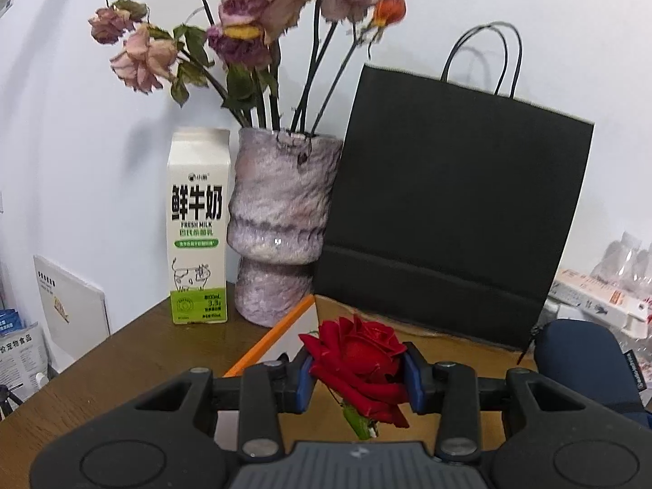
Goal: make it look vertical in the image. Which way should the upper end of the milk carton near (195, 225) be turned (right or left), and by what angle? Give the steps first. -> Ends: upper (201, 128); lower (198, 323)
Result: Turn it 1 degree left.
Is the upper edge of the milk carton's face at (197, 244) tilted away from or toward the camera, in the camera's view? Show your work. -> Normal (right, down, forward): [0.35, 0.33, -0.88]
Result: Toward.
